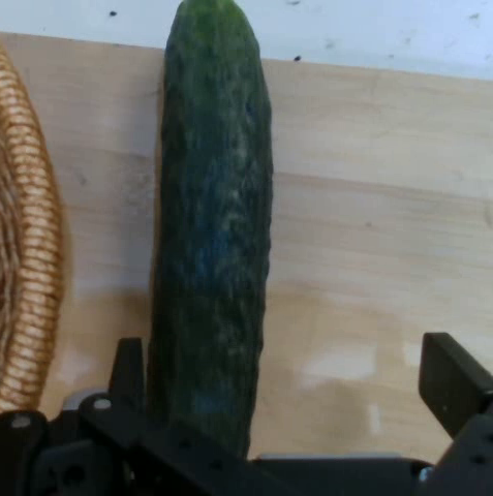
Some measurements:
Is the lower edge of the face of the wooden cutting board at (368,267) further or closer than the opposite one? closer
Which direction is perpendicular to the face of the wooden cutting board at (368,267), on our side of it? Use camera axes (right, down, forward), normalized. x=-0.01, y=-0.18, z=-0.98
